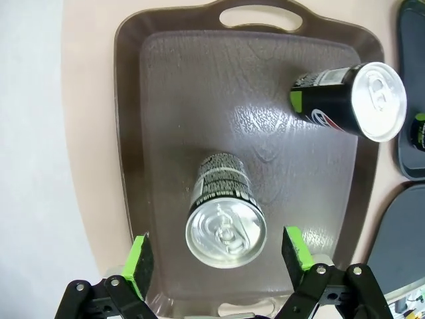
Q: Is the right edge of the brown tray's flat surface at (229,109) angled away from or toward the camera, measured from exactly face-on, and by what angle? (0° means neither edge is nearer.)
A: 5° away.
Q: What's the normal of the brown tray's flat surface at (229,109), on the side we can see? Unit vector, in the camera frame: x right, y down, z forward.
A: [0.02, 0.28, -0.96]
